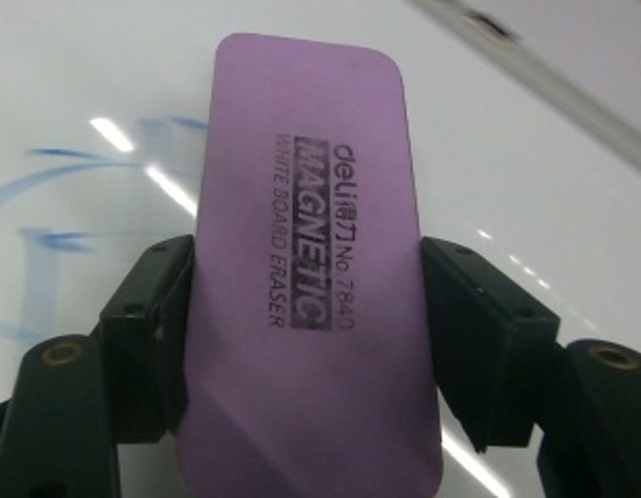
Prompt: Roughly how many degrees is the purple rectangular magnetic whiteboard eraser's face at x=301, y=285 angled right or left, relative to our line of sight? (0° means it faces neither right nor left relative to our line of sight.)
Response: 10° right

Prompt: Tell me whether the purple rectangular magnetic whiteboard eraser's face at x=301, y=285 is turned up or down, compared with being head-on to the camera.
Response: up

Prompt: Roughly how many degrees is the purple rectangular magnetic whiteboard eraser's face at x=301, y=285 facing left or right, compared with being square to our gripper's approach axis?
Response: 5° right

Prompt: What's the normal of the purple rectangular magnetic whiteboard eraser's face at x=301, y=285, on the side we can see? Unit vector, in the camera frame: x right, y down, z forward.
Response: (0.20, -0.28, -0.94)

